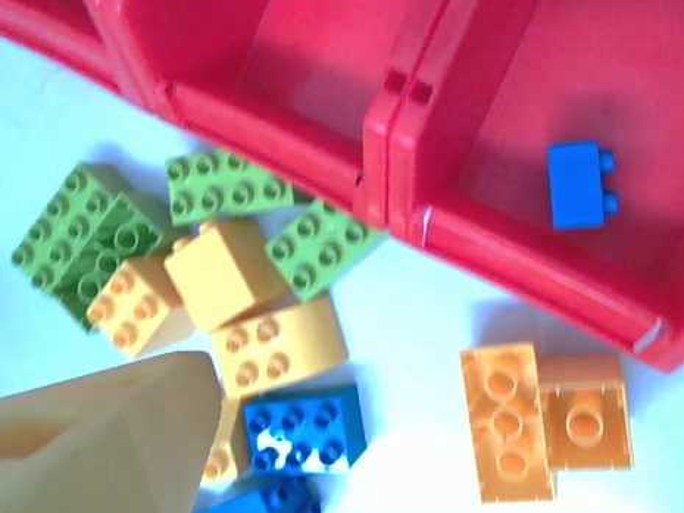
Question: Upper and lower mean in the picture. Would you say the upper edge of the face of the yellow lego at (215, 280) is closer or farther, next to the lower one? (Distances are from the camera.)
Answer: closer

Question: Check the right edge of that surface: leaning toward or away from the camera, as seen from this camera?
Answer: toward

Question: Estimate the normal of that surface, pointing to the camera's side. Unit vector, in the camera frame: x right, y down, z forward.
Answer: (-0.40, 0.10, -0.91)

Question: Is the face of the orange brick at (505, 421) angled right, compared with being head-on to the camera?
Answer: no

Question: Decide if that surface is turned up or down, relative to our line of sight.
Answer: down

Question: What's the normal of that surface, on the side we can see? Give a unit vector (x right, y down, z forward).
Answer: (-0.43, 0.08, -0.90)

